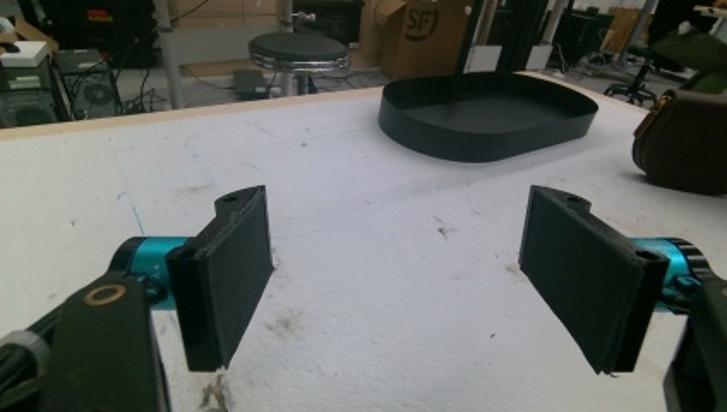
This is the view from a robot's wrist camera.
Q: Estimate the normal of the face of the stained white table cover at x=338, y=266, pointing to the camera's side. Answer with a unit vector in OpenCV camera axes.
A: [0.11, -0.81, -0.57]
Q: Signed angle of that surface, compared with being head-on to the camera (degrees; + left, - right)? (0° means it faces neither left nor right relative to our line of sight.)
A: -6
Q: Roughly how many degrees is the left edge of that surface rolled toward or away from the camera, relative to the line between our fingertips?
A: Toward the camera by 6°
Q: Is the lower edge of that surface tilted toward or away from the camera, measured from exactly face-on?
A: Toward the camera
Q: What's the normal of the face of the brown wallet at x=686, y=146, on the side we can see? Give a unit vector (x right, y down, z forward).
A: [-0.27, 0.53, -0.81]
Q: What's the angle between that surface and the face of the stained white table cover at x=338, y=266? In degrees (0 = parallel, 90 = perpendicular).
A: 90°
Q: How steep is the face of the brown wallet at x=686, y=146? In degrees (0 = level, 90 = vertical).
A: 90°
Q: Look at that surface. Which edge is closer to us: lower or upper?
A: The upper edge
